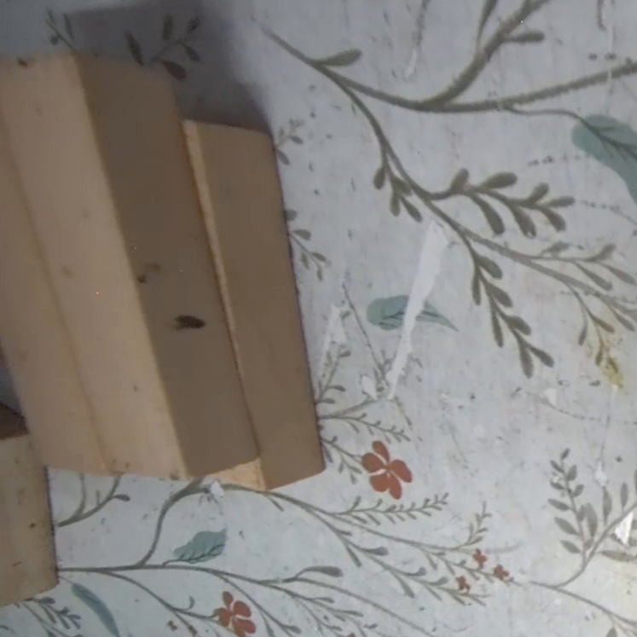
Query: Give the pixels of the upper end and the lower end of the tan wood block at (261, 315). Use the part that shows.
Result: (220, 125) and (298, 484)
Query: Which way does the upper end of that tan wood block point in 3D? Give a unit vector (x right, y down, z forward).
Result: [-0.11, -0.98, -0.15]
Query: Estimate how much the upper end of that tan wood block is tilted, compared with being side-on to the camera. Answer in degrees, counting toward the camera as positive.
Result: 9
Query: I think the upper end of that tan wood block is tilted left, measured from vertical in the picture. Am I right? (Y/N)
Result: Y
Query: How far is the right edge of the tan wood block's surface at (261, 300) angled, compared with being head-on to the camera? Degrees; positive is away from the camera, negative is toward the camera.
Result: 31
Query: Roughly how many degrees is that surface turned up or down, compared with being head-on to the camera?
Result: 3° down.
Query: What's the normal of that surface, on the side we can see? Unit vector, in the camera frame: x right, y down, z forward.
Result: [0.56, 0.07, -0.83]
